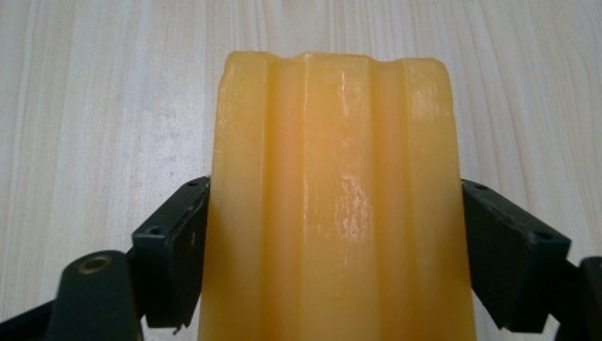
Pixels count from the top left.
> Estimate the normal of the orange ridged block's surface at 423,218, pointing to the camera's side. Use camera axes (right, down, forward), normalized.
x=0.02, y=-0.20, z=-0.98
